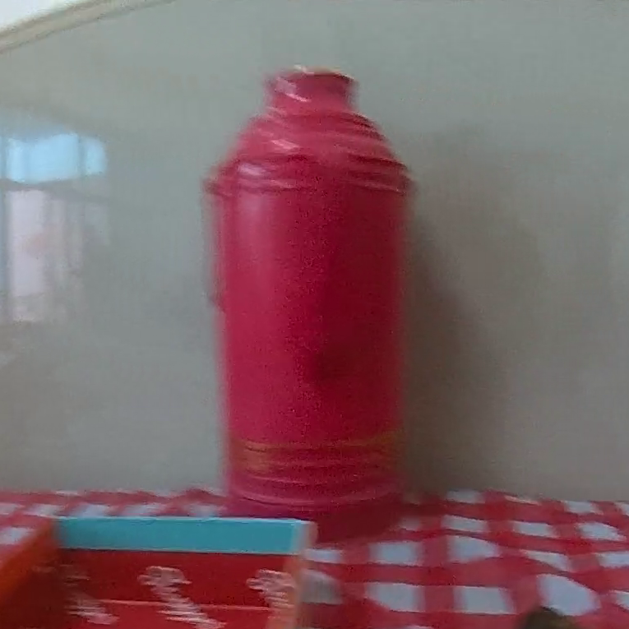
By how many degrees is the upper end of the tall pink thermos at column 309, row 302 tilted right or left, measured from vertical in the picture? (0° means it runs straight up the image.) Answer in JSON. {"direction": "left", "degrees": 1}
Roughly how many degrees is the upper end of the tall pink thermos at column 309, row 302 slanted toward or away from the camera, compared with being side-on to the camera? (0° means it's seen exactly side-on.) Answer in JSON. {"direction": "toward", "degrees": 1}
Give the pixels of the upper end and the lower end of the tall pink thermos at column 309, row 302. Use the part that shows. column 306, row 70 and column 316, row 539
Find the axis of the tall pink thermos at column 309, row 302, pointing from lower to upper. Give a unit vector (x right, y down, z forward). [-0.03, -1.00, -0.04]
